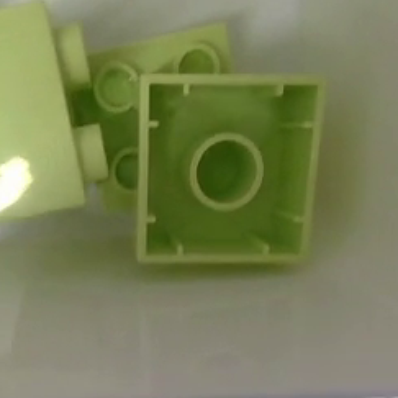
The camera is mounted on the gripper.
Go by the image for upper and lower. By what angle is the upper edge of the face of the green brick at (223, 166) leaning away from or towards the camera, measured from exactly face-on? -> towards by 7°
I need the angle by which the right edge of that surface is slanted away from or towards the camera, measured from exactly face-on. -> away by 15°
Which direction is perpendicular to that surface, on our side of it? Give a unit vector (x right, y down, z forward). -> [0.22, 0.15, -0.96]
